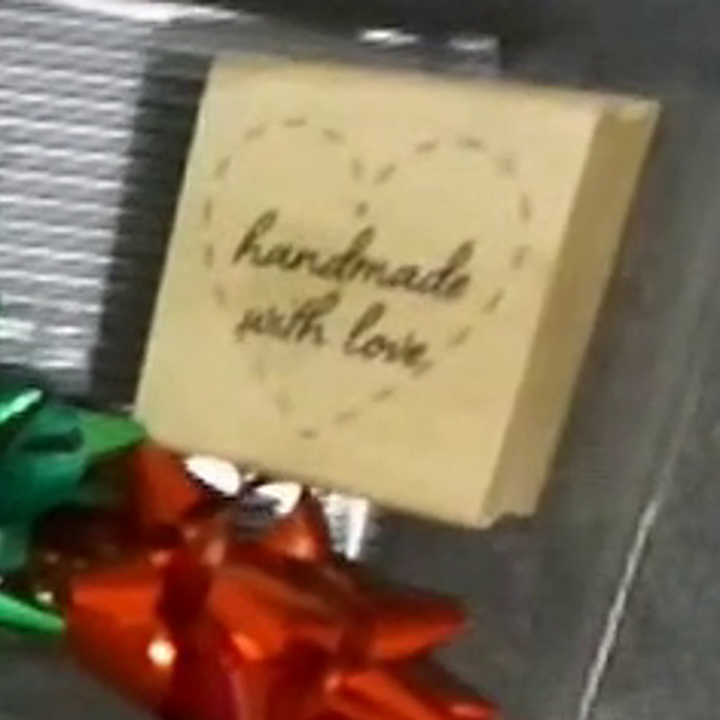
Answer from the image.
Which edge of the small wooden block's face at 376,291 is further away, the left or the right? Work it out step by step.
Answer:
Normal (right, down, forward): (-0.37, 0.06, -0.93)
Result: left
